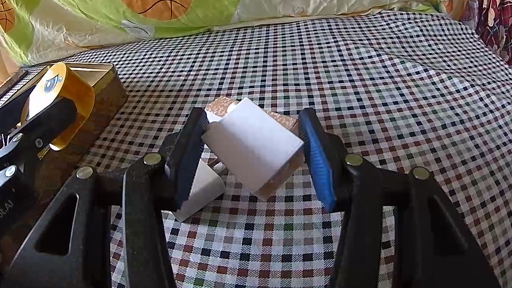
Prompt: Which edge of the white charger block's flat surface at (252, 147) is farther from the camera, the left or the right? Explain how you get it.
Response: Normal (right, down, forward): x=-0.19, y=-0.30, z=-0.93
Result: Left.

